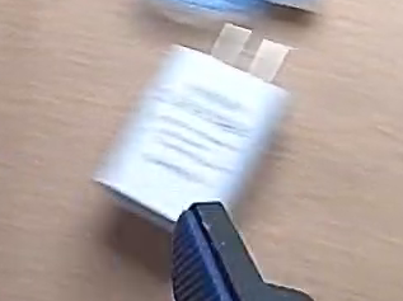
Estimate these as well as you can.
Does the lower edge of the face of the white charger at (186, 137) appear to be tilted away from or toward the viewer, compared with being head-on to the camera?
Toward the viewer

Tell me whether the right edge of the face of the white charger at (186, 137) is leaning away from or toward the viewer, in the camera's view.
Toward the viewer

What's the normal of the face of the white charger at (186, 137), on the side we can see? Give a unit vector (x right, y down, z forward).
x=-0.11, y=-0.32, z=-0.94

